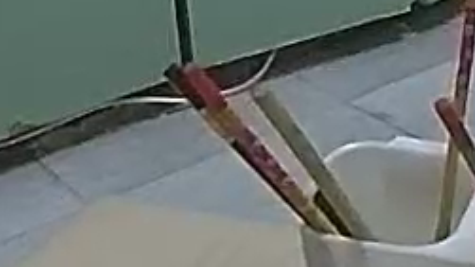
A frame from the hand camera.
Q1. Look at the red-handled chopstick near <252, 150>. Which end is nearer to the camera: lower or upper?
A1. Upper

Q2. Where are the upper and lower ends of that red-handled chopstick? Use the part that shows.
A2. <176, 64> and <328, 235>

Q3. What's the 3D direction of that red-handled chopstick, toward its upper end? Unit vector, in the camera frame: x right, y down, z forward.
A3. x=-0.55, y=-0.62, z=-0.56

